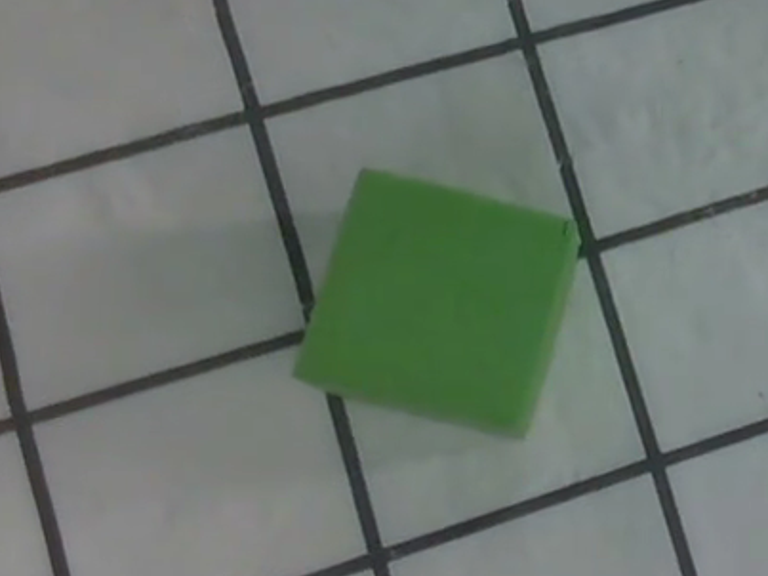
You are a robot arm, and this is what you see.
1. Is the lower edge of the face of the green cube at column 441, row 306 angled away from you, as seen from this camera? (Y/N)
N
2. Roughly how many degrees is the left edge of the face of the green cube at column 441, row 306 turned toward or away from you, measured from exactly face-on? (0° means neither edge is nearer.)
4° away.
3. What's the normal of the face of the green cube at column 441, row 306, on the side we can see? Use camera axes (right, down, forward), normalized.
(-0.10, -0.15, -0.98)
